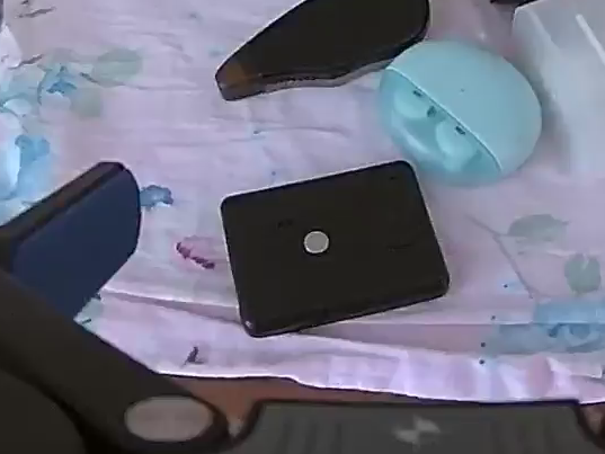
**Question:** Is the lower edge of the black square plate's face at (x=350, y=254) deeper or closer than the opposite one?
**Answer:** Closer

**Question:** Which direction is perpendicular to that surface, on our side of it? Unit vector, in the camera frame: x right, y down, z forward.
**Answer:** x=-0.09, y=-0.40, z=-0.91

